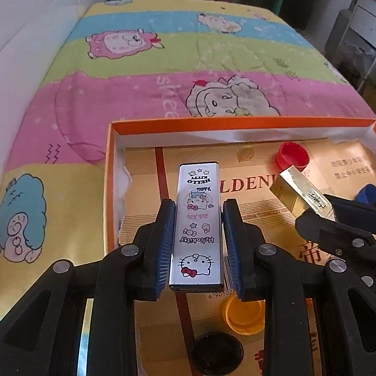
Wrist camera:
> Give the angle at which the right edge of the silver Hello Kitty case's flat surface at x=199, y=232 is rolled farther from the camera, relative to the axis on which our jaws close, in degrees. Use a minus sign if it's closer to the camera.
-6
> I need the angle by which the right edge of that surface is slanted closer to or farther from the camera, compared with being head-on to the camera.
6 deg closer to the camera
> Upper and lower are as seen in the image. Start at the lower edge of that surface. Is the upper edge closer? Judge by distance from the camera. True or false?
False
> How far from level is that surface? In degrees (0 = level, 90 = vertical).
17 deg
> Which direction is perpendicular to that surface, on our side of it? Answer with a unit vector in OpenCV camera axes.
(-0.13, -0.64, -0.75)
